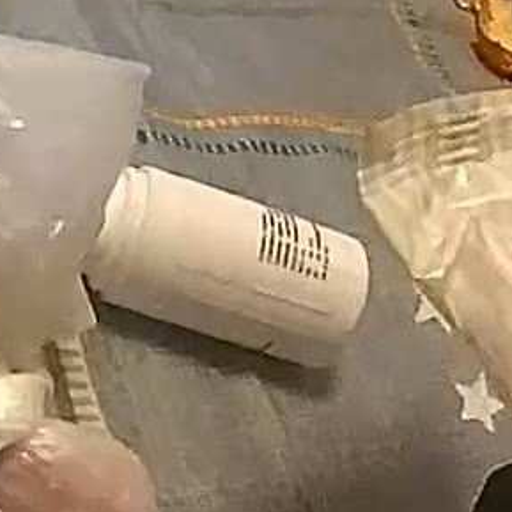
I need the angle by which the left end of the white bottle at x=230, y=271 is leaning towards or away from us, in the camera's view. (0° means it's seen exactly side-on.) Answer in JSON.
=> {"direction": "towards", "degrees": 17}
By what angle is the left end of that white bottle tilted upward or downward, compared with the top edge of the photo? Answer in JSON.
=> {"direction": "up", "degrees": 18}
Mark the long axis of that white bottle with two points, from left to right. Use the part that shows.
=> x=98, y=228 and x=361, y=314
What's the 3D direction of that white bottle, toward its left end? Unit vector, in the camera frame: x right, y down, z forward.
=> [-0.91, -0.29, -0.30]
